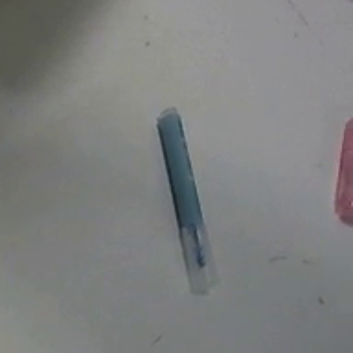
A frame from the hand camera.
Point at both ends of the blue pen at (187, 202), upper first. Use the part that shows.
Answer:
(167, 110) and (206, 292)
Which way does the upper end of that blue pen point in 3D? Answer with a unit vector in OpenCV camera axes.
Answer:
[-0.23, -0.89, 0.39]
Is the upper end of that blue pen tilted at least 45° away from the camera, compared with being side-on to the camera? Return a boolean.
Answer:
False
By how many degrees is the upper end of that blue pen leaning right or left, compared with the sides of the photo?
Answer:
Left by 12°.
